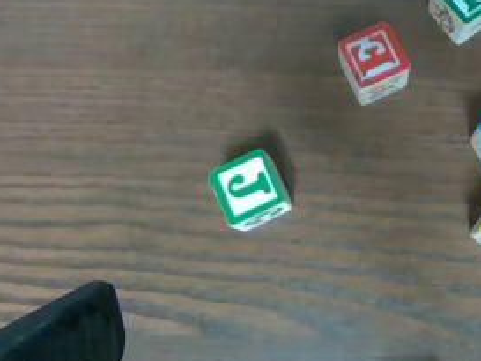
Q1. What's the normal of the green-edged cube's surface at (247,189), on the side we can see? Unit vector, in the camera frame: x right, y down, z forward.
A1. (-0.21, -0.15, -0.97)

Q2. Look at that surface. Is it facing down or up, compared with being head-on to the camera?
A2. Up.

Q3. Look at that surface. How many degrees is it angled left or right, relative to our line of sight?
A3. 11° left.

